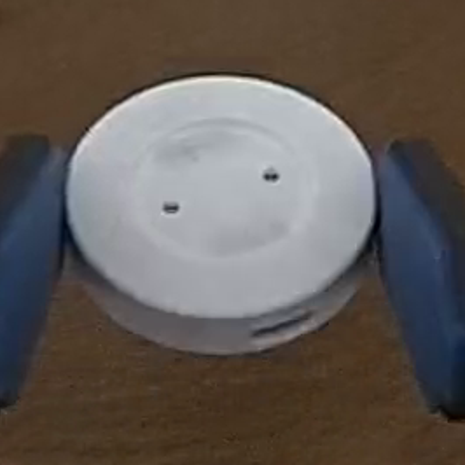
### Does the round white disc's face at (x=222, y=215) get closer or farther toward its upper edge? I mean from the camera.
farther

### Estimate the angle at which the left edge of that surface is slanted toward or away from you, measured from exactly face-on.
1 degree away from me

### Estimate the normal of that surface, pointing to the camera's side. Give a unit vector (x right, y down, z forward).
[-0.01, -0.63, -0.78]

